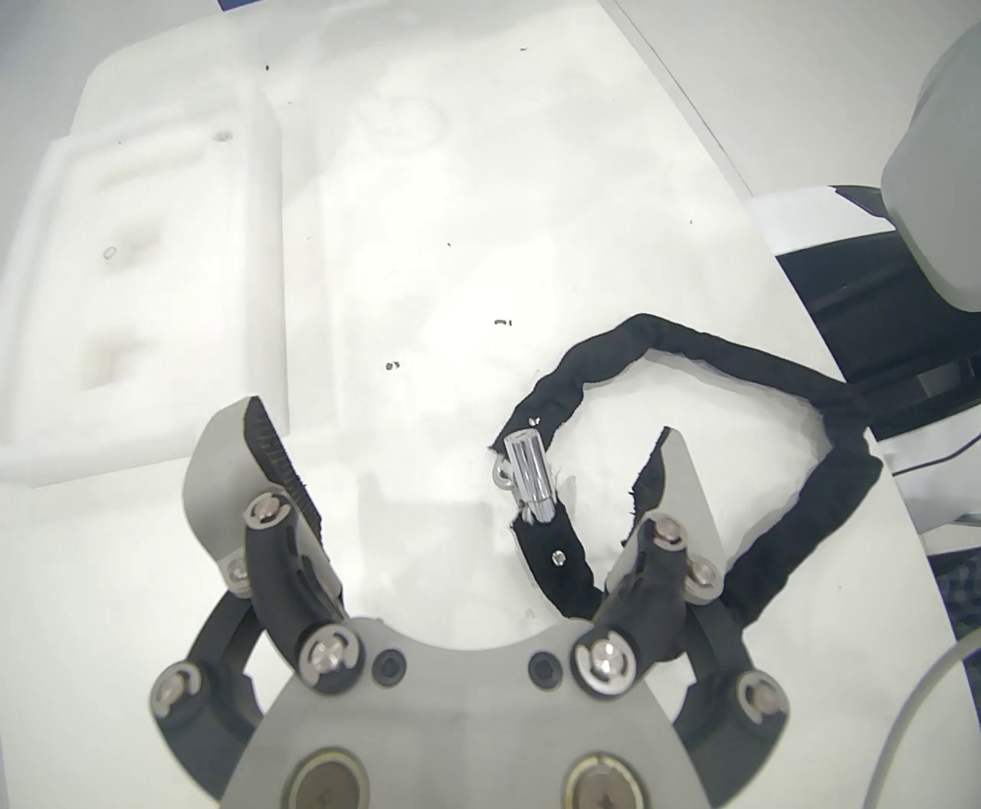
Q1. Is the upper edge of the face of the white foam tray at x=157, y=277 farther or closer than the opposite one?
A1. Farther.

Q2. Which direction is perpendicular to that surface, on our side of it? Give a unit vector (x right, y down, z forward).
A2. [-0.04, -0.31, -0.95]

